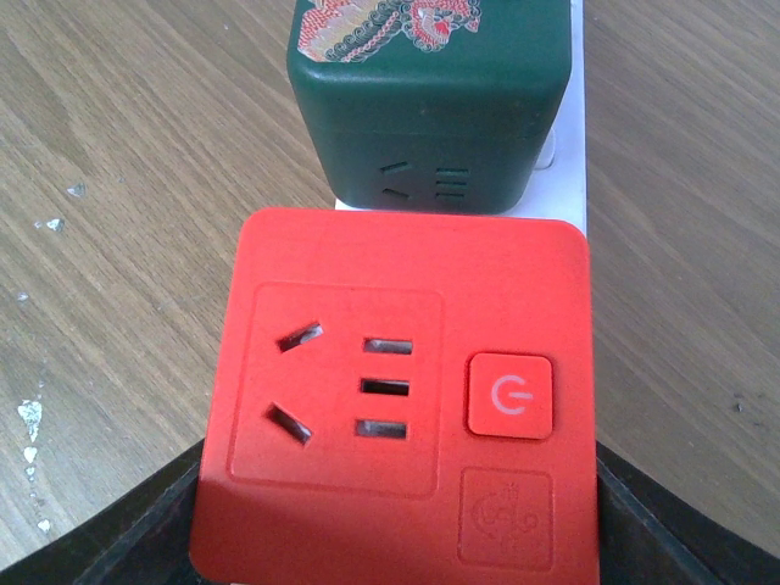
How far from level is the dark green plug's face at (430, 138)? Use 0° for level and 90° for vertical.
89 deg
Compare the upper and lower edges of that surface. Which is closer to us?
The upper edge
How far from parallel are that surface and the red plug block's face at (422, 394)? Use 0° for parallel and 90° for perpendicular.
89 deg
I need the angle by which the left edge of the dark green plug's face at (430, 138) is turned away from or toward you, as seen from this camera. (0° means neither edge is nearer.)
4 deg away from me
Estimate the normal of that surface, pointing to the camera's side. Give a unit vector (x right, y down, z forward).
x=-0.07, y=0.96, z=-0.26
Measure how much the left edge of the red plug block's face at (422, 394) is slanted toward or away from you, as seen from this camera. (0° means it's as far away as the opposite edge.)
1 deg away from me
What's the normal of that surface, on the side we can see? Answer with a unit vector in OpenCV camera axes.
x=-0.09, y=-0.25, z=-0.96
